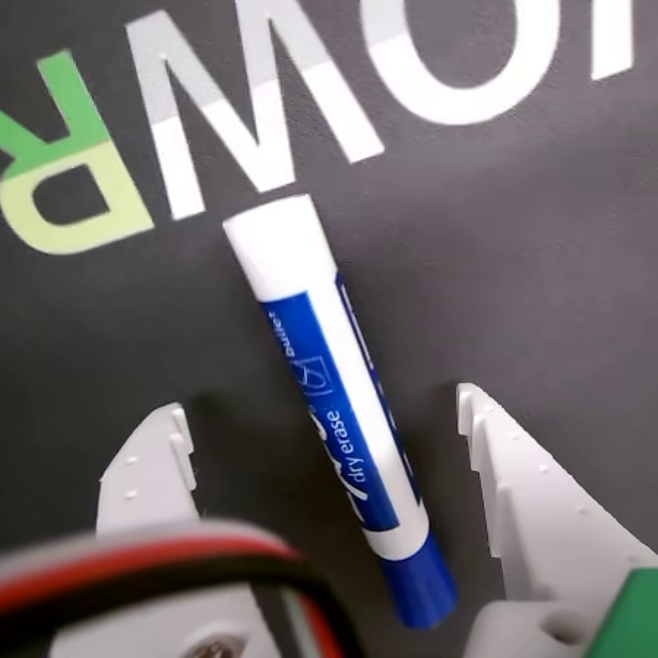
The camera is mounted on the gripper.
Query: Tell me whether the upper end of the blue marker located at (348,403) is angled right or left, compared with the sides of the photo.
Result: left
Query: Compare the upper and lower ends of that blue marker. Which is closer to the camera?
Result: the upper end
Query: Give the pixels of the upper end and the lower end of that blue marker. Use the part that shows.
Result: (266,204) and (437,623)
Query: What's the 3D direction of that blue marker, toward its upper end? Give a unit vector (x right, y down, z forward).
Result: [-0.35, -0.88, -0.32]
